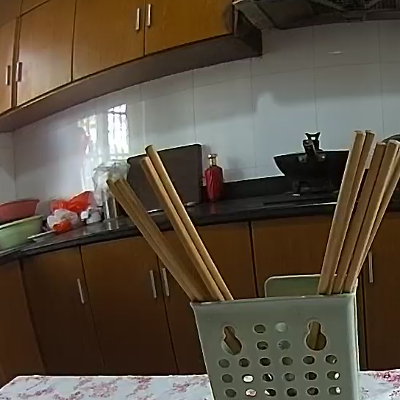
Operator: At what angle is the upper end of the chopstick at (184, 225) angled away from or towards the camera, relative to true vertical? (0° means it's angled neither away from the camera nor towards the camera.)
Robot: Towards the camera by 13°
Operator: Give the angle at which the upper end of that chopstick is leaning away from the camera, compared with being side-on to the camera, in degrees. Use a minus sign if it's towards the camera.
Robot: -16
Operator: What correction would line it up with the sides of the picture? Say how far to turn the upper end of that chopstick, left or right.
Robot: Turn it right by 29°
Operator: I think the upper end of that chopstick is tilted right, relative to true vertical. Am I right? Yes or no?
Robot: No
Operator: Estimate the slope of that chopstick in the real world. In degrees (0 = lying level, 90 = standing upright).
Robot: 65°
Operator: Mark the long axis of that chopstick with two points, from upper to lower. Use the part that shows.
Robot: (143, 147) and (227, 302)
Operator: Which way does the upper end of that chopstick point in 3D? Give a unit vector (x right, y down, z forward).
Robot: (-0.46, -0.86, -0.24)
